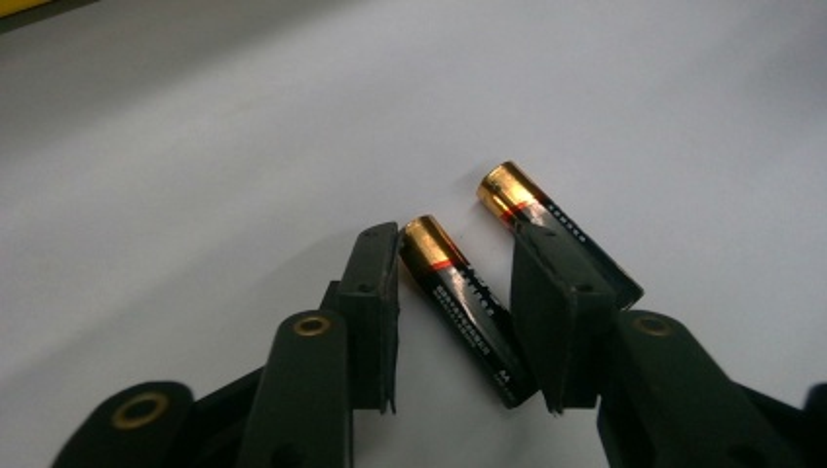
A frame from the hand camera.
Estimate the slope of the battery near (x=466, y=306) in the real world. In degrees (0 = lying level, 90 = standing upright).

0 degrees

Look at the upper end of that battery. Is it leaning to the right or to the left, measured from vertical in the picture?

To the left

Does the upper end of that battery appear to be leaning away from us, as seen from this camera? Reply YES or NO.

YES

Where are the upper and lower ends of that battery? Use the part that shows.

(x=410, y=222) and (x=529, y=397)

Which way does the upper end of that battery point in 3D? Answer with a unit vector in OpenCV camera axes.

(-0.53, -0.78, 0.34)

